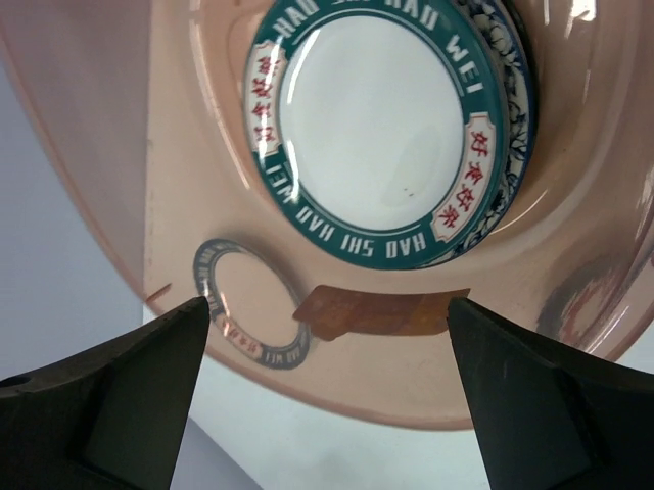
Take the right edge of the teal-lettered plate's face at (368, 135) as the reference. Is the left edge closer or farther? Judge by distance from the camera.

Farther.

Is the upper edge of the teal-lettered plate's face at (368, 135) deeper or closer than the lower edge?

Closer.

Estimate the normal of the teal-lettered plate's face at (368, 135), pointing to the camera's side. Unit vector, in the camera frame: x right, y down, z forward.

[-0.54, 0.44, -0.72]

